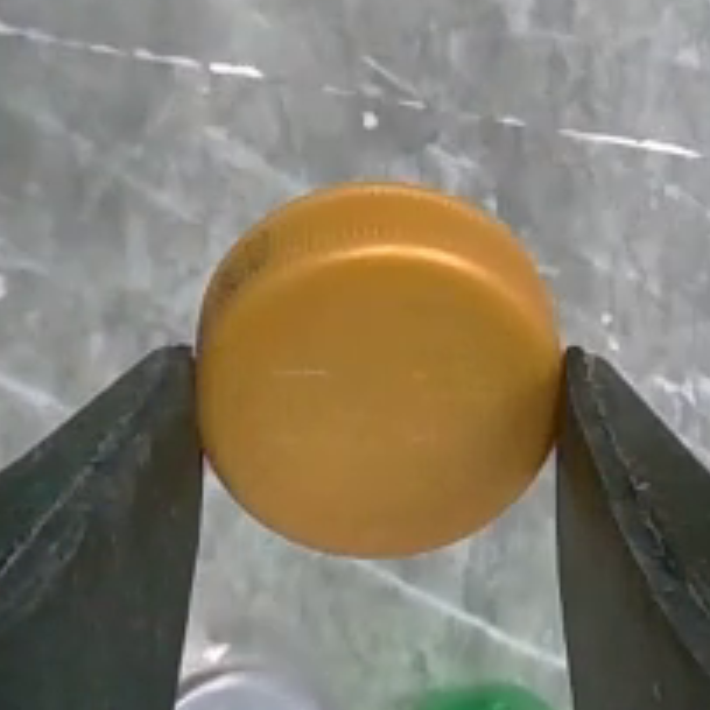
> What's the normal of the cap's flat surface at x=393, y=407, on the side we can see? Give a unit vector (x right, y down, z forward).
x=0.03, y=0.59, z=-0.81
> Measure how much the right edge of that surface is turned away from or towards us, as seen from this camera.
Away by 4 degrees.
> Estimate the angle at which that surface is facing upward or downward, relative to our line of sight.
Down by 38 degrees.
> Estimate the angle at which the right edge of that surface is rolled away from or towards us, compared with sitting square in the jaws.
Away by 5 degrees.
